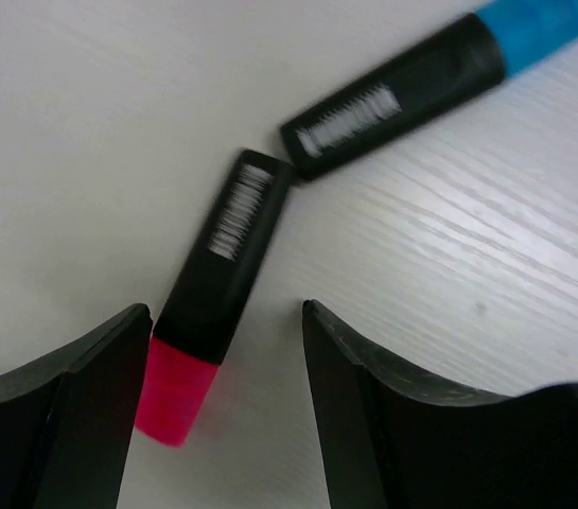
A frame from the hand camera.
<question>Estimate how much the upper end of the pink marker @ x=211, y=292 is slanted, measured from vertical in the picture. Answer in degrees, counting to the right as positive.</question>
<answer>23</answer>
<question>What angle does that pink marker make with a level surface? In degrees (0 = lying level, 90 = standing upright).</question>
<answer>3°</answer>
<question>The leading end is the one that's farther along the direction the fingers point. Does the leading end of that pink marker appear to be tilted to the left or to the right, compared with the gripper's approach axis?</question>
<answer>to the right</answer>
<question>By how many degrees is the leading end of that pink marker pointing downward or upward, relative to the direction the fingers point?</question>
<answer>upward by 39°</answer>
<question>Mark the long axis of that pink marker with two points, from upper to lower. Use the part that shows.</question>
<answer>x=269, y=156 and x=150, y=438</answer>
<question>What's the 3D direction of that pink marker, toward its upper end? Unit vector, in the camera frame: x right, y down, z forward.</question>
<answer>(0.38, -0.92, 0.06)</answer>
